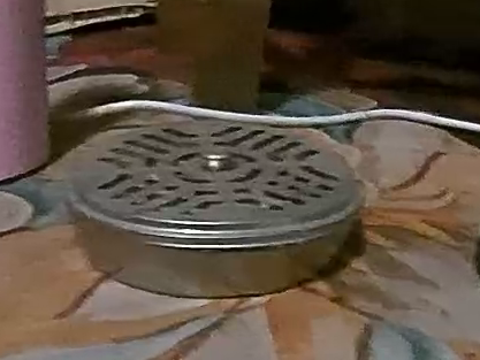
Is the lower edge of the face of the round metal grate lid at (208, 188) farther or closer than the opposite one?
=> Closer.
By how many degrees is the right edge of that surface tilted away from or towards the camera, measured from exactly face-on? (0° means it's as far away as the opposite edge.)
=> Away by 6°.
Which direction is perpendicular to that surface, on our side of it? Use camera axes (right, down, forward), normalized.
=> [0.08, -0.90, -0.43]
